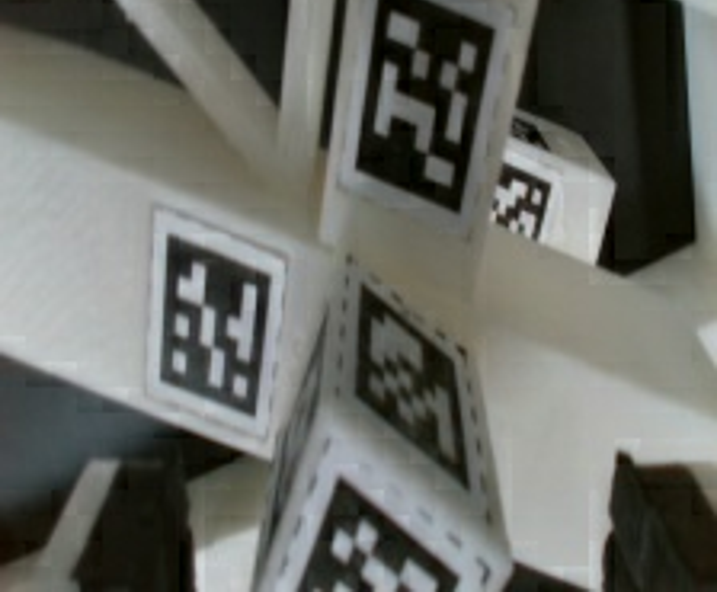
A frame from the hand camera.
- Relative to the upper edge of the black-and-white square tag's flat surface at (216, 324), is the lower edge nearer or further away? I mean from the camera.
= further away
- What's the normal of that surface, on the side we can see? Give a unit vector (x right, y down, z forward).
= [-0.05, 0.49, -0.87]
